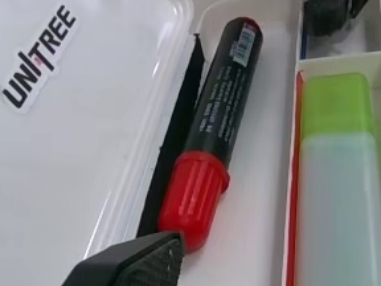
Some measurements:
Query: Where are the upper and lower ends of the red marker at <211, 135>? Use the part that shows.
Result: <248, 18> and <177, 248>
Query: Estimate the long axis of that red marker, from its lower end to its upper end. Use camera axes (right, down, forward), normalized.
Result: x=0.24, y=-0.70, z=0.67
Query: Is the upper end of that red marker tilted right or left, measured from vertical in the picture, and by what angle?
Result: Right by 17 degrees.
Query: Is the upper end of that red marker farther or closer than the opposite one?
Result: Farther.
